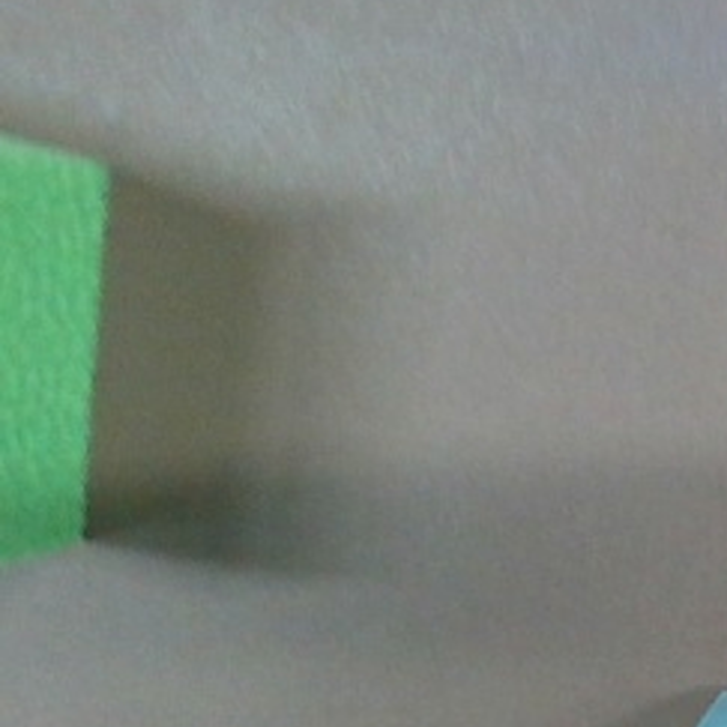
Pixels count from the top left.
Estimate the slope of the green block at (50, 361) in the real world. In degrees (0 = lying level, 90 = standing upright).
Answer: 1 degree
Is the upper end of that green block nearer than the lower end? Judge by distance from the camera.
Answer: yep
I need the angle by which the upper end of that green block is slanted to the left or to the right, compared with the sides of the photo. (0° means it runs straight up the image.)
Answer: 3 degrees to the right
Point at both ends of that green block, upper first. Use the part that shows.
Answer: (59, 152) and (40, 562)
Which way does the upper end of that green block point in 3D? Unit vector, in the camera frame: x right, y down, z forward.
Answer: (0.15, -0.97, -0.21)
